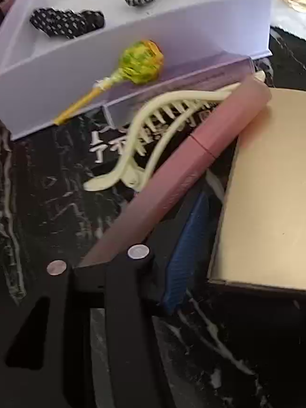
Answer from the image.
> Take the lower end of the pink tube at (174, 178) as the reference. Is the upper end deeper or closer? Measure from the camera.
Closer
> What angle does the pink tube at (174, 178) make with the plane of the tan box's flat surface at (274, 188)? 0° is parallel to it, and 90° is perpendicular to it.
14°
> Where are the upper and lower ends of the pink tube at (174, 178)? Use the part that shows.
(264, 84) and (89, 273)
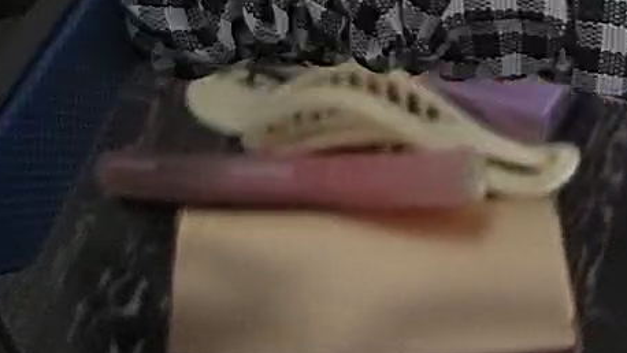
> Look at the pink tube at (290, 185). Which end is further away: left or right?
Left
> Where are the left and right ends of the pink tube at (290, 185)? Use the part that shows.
(97, 171) and (483, 181)
